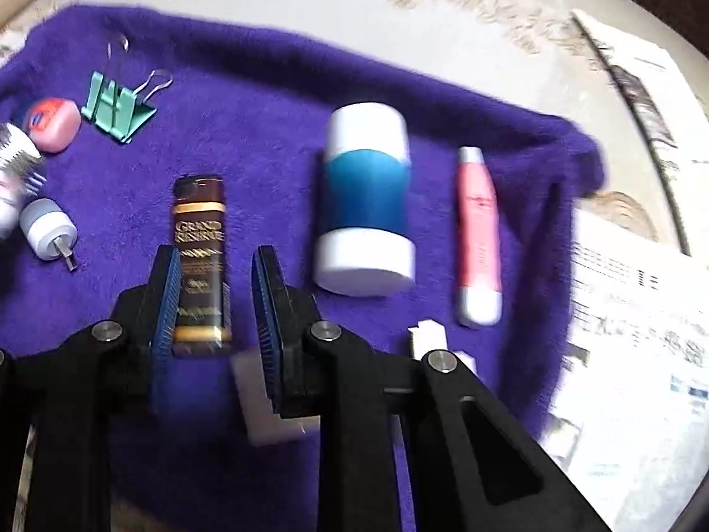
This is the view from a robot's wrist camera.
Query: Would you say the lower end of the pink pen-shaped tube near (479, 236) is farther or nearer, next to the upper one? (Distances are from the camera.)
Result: nearer
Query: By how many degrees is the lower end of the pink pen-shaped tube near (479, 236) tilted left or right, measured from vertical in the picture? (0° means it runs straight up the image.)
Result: 1 degree right
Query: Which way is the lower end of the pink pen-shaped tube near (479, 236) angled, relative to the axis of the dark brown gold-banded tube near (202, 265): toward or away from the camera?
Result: toward
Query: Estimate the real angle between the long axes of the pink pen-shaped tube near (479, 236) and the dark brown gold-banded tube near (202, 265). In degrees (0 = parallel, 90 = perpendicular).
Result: 20 degrees
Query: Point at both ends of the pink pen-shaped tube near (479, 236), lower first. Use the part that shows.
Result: (476, 326) and (472, 145)
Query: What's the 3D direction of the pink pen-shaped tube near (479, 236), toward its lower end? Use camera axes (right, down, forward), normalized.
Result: (-0.13, 0.93, -0.36)
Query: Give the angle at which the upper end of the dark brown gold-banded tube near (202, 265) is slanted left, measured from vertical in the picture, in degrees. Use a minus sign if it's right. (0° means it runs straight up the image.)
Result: 2
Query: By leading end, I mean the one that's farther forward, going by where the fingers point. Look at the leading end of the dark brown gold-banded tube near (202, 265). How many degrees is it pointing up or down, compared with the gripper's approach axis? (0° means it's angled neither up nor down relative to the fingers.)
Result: 39 degrees up
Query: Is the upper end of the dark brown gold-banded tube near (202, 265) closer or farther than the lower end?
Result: farther
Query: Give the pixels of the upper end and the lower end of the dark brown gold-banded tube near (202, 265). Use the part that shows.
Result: (199, 174) and (206, 355)
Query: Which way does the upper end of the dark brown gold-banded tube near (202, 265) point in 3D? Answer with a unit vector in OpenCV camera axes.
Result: (-0.21, -0.93, 0.29)
